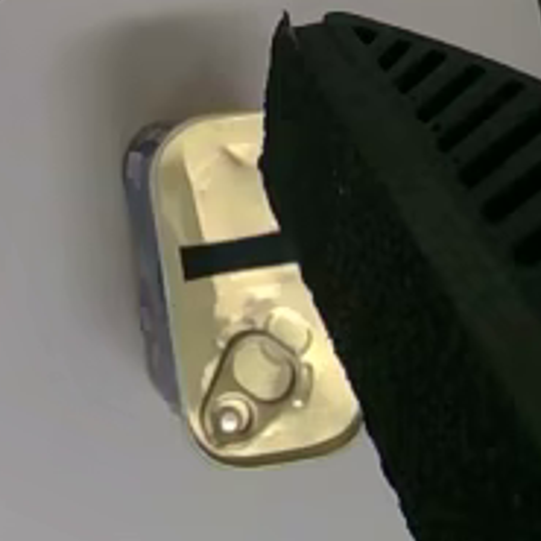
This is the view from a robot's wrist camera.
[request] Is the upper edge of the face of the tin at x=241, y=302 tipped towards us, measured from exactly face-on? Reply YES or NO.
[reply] YES
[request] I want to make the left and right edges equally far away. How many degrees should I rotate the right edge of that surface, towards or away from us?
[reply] Turn it 17° towards us.
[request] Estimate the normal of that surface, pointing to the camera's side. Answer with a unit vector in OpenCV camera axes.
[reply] [0.32, 0.15, -0.94]
